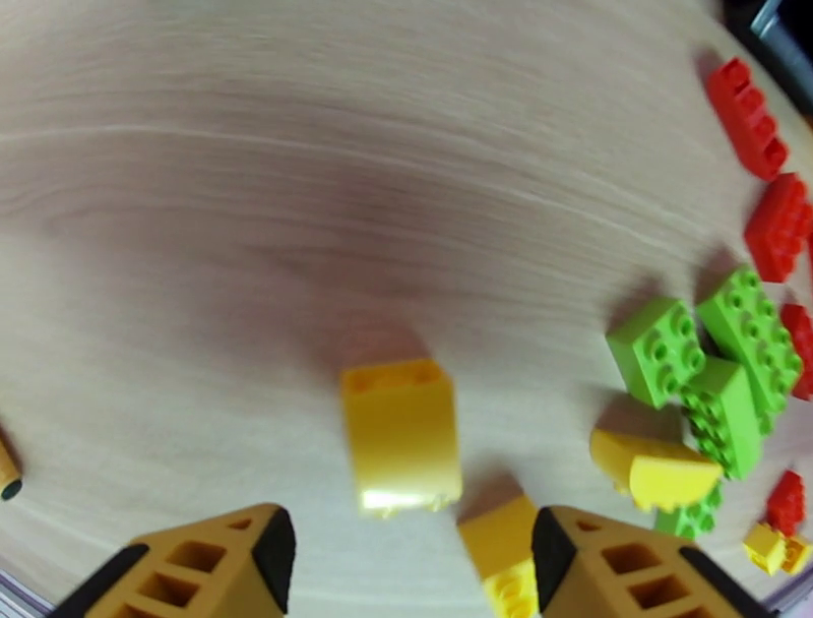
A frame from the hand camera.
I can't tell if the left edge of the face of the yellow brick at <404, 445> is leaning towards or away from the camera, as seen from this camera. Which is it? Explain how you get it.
Normal (right, down, forward): [0.13, 0.04, -0.99]
Result: Towards
